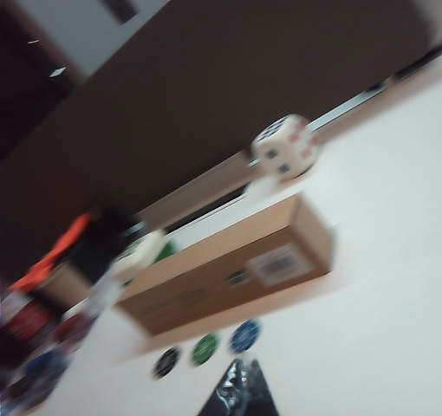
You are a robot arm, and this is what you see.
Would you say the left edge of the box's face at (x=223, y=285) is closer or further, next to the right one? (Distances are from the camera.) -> Further
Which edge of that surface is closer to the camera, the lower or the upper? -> Upper
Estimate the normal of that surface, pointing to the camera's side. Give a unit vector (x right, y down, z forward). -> [-0.36, 0.56, -0.74]
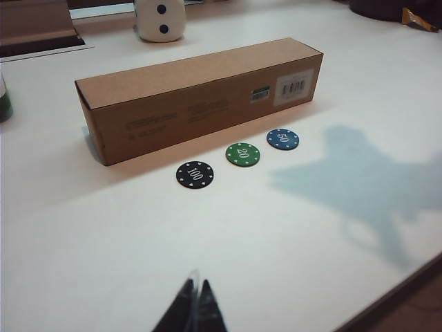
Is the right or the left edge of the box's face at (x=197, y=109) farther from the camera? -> Right
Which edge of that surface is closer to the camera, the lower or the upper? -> Upper
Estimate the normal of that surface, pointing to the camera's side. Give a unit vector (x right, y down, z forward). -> [0.51, 0.56, -0.65]
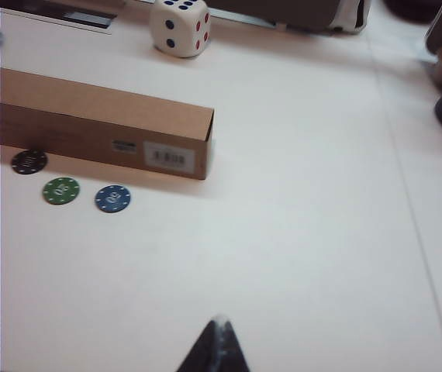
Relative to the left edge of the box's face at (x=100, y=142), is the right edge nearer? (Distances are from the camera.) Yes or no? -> Yes
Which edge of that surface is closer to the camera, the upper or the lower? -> Upper
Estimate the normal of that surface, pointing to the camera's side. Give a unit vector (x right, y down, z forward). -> [-0.15, 0.72, -0.68]
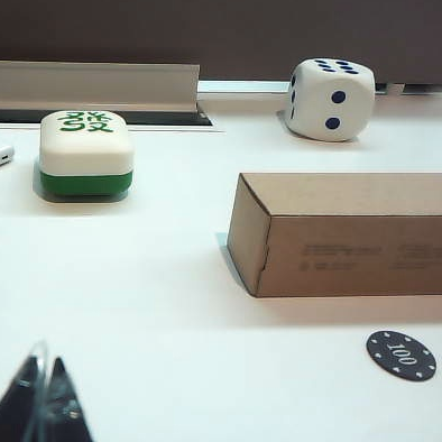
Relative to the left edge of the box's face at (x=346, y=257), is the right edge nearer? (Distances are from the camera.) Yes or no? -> No
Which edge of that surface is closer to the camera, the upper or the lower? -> Upper
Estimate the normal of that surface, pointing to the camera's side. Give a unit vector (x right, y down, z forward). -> [0.27, 0.50, -0.83]
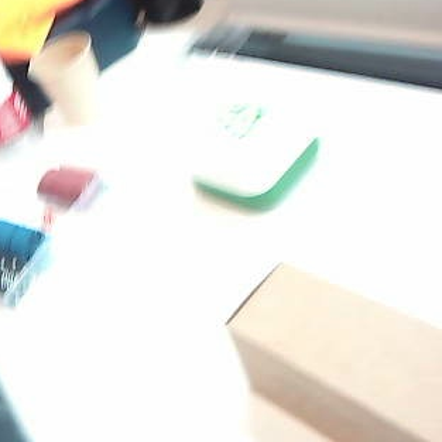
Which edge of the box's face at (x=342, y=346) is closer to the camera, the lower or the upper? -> Lower
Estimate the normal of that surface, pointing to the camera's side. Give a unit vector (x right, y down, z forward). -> [-0.24, -0.68, -0.69]
